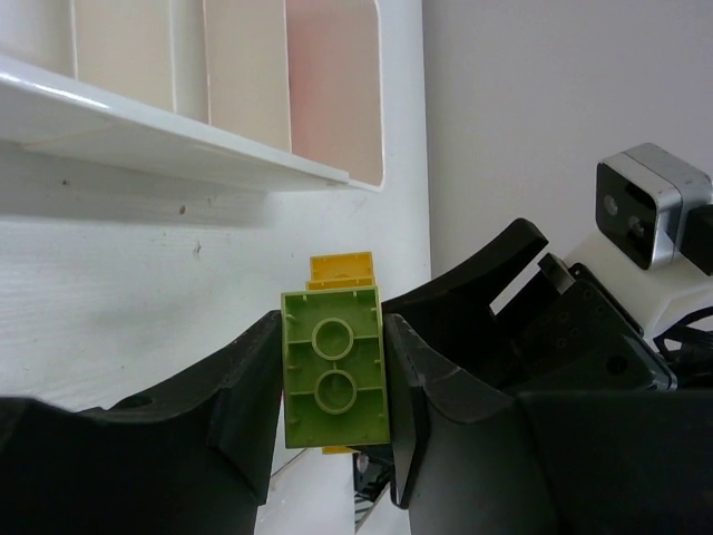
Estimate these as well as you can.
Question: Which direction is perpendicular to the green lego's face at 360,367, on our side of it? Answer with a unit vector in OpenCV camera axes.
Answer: [-0.01, -0.34, -0.94]

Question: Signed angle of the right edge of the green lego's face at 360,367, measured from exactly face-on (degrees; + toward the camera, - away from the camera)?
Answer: 0

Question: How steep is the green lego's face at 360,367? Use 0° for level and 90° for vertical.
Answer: 67°

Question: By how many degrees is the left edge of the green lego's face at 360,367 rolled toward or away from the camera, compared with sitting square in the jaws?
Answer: 0°

